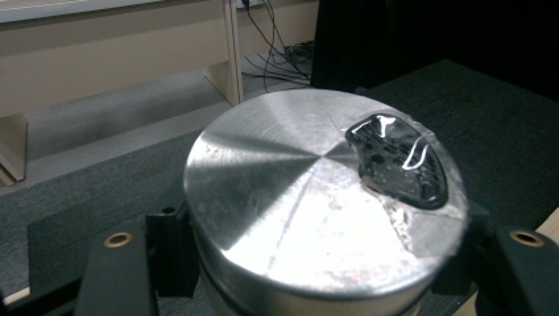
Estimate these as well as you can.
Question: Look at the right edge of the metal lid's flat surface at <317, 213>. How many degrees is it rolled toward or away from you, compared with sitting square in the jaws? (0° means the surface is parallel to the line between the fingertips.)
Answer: away from me by 1 degree

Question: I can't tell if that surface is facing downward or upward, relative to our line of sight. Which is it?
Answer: upward

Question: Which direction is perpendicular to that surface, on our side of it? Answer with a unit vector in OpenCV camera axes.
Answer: [0.01, -0.66, -0.75]

